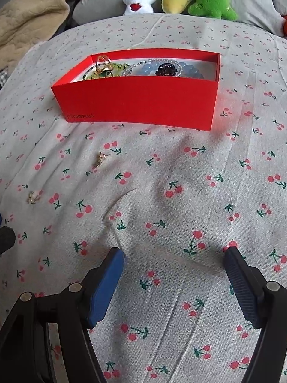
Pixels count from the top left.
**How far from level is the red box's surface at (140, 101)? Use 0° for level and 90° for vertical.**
88°

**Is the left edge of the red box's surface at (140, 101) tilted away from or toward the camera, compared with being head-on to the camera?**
away from the camera

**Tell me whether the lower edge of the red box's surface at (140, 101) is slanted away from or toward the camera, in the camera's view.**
away from the camera

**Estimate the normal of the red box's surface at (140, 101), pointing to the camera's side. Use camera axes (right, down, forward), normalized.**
(-0.28, 0.85, -0.45)

